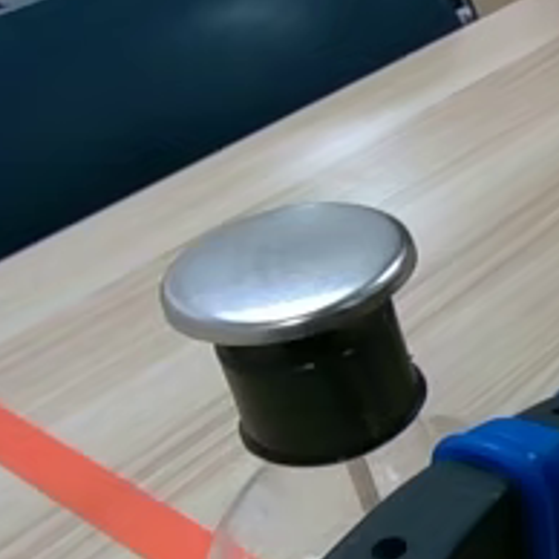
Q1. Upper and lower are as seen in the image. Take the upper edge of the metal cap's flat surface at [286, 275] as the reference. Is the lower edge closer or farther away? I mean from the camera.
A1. closer

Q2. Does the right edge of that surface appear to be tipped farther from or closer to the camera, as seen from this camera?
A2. closer

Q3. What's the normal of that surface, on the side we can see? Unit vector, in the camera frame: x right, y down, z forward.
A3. [-0.25, -0.83, -0.51]

